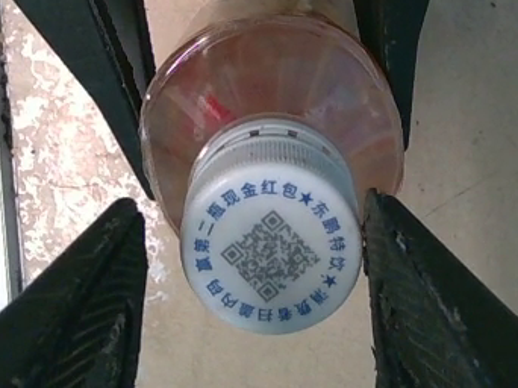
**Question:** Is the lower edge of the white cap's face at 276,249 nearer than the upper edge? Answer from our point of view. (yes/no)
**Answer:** No

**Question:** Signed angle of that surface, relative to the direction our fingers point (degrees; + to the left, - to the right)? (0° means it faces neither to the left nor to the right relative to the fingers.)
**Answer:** 1

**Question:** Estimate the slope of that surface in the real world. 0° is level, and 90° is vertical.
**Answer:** 10 degrees

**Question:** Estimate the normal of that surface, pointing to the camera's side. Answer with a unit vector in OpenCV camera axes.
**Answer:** [-0.02, 0.41, -0.91]

